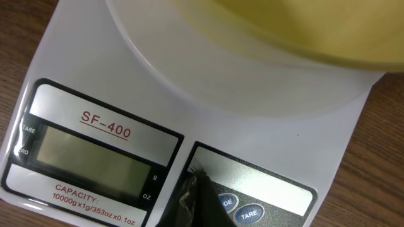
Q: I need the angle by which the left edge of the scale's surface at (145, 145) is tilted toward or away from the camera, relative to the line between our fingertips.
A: toward by 3°
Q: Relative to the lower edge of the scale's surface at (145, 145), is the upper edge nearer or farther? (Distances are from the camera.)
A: nearer
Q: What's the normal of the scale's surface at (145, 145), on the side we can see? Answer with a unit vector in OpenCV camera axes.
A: x=0.06, y=0.12, z=-0.99
